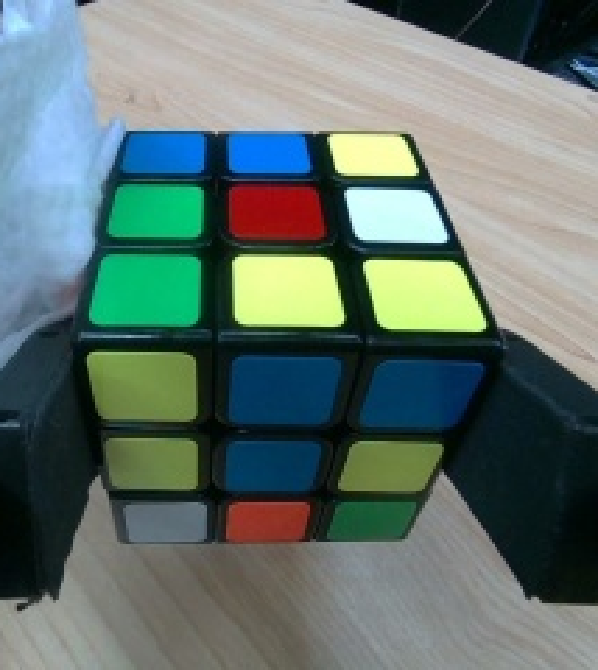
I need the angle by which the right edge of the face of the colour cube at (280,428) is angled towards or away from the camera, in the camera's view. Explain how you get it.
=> Normal (right, down, forward): (0.12, 0.67, -0.73)
Result: 9 degrees away from the camera
